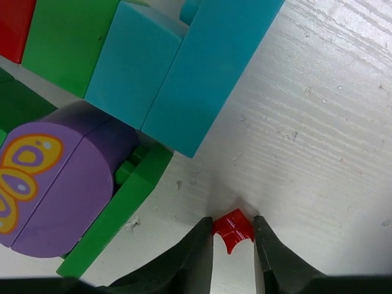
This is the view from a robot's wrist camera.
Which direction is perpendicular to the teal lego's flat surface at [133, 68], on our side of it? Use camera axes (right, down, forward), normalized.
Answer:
[-0.15, 0.34, -0.93]
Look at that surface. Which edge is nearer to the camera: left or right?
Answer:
The right edge.
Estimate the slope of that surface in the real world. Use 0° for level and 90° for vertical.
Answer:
1 deg.
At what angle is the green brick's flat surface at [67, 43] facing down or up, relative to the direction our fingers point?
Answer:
Up by 23 deg.
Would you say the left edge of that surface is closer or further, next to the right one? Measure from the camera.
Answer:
Further.
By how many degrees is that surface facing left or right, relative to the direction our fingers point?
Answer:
0 deg.
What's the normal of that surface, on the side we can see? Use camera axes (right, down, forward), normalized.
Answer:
[-0.14, 0.34, -0.93]
